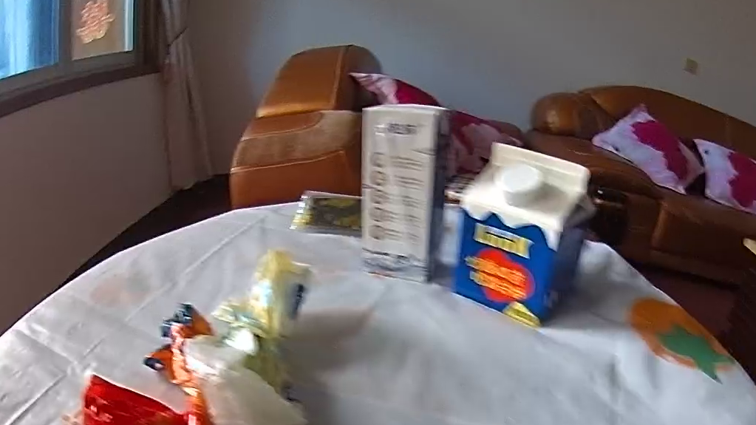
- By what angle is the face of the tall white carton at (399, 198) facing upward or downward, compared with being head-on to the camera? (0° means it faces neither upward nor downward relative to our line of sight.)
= Downward by 15°
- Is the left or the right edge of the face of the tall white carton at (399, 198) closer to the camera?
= The right edge
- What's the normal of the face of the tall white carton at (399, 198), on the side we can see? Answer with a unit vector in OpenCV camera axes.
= x=-0.40, y=0.27, z=-0.87
